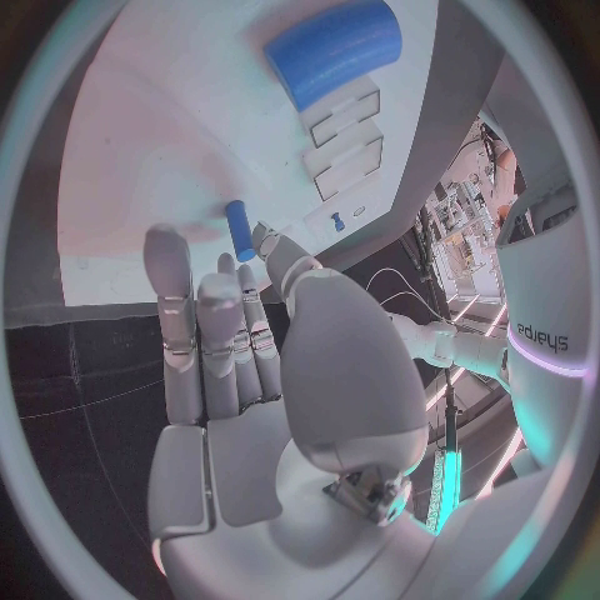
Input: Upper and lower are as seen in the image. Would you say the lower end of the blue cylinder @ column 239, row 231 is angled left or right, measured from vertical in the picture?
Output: Right
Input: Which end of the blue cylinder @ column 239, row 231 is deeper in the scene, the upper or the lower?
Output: Upper
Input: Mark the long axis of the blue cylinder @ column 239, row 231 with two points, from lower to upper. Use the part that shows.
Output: column 246, row 261 and column 233, row 201
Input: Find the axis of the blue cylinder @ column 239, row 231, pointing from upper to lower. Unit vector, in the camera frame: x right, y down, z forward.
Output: [0.34, 0.92, -0.17]
